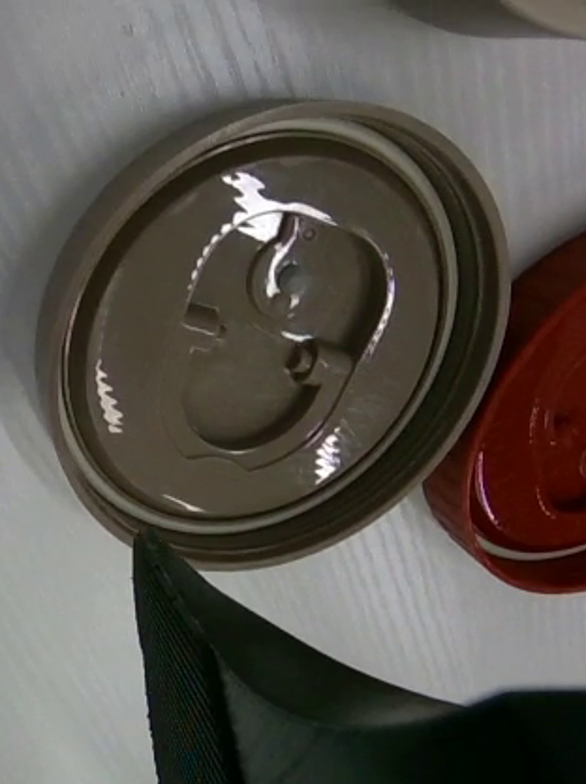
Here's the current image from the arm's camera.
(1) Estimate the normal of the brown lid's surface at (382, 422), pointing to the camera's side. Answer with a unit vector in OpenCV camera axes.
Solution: x=0.48, y=0.40, z=-0.78
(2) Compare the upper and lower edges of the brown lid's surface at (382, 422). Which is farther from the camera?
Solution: lower
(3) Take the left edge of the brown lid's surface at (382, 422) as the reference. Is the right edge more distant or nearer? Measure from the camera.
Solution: more distant
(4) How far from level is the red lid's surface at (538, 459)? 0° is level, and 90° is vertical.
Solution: 6 deg
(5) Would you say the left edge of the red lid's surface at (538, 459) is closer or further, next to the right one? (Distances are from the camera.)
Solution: closer
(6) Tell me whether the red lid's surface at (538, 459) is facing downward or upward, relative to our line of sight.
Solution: down
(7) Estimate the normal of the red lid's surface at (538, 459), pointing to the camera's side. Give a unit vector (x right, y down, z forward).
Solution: x=0.57, y=0.35, z=-0.74
